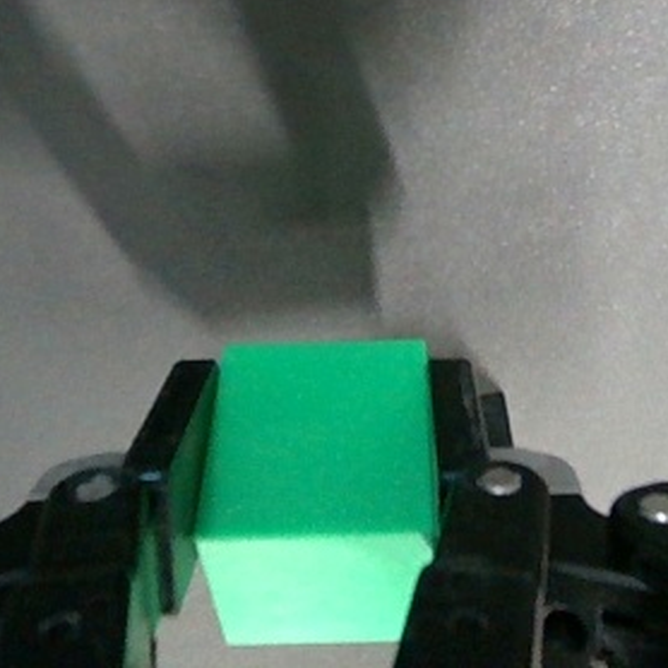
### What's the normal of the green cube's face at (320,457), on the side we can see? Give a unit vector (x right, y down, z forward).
(-0.05, -0.60, -0.80)

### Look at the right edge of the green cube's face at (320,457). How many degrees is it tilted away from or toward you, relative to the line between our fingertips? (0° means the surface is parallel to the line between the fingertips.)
0°

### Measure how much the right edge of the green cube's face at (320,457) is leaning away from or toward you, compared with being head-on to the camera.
4° toward

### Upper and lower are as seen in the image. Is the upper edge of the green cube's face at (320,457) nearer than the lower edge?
no

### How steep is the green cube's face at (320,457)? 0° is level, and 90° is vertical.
89°

